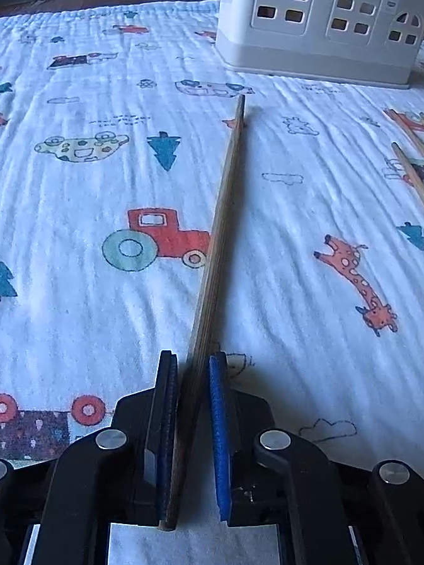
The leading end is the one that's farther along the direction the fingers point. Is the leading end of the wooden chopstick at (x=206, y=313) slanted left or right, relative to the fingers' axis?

Right

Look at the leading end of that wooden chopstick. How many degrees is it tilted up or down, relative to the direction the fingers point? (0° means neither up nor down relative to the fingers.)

37° up

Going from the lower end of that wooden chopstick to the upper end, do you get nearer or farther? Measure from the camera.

Farther

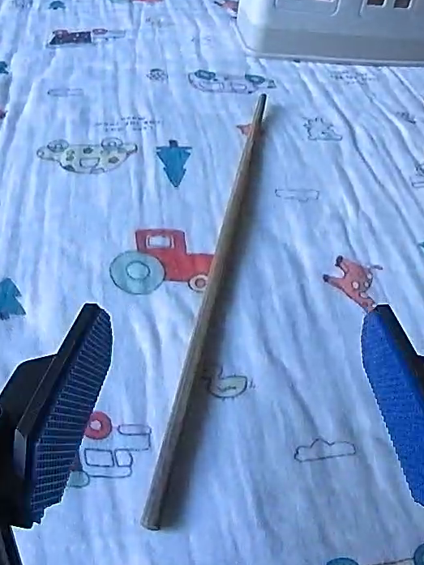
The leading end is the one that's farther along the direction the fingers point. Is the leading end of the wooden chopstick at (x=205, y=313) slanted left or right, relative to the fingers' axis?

Right

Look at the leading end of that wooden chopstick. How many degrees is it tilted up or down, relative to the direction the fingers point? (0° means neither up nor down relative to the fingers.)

29° up

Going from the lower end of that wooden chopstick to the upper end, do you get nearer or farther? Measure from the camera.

Farther

